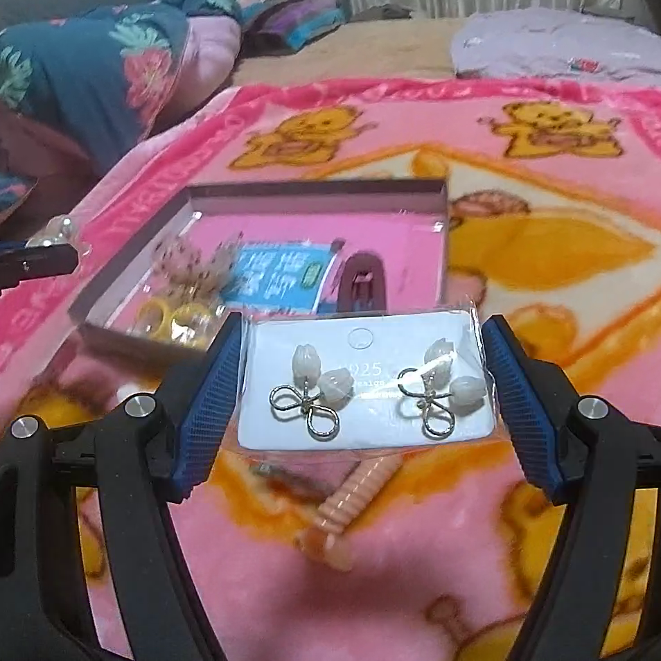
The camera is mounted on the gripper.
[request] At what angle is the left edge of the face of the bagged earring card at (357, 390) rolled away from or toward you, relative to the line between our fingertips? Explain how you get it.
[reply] Normal (right, down, forward): [-0.11, -0.45, -0.89]
Line between the fingertips: [1.00, 0.01, -0.08]
Result: 3 degrees away.
